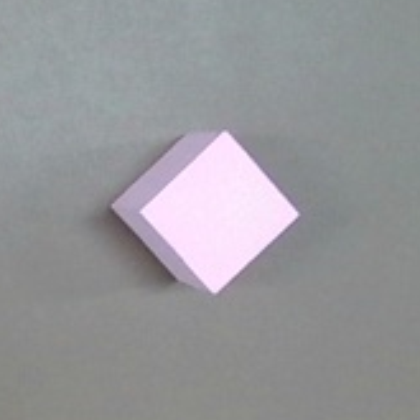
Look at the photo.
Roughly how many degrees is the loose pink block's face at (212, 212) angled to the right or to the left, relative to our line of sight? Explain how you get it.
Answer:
Normal (right, down, forward): (0.32, 0.05, -0.94)
Result: Right by 19°.
